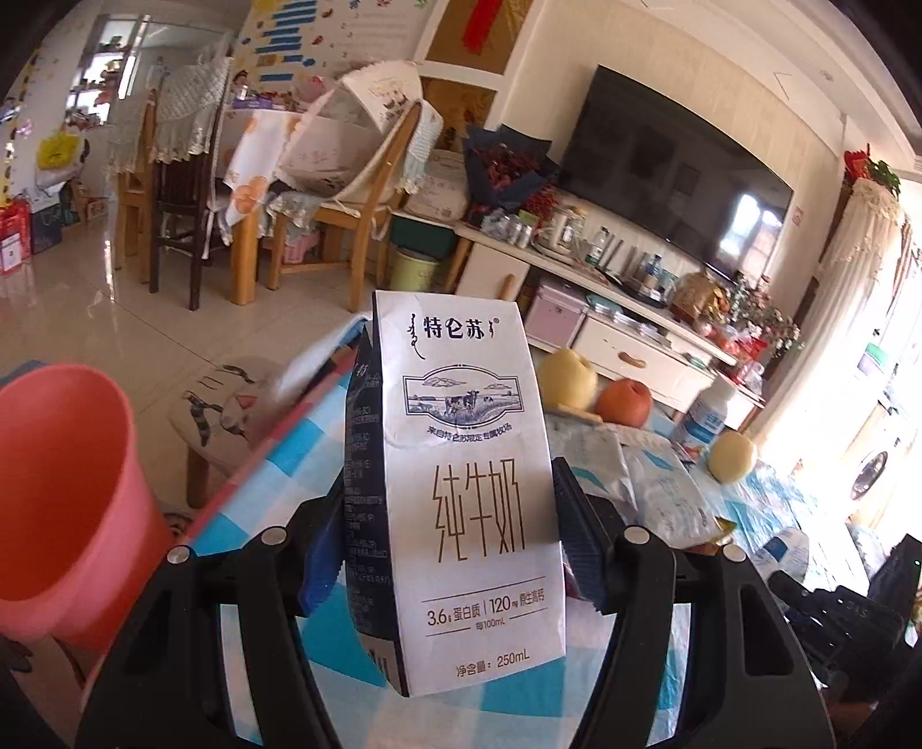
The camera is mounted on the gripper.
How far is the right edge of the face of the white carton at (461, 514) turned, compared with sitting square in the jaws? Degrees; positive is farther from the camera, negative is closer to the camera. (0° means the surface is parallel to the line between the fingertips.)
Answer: 19
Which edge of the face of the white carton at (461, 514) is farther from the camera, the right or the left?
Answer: The right edge.
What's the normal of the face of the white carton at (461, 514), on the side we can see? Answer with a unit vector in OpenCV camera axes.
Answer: [0.35, -0.32, -0.88]
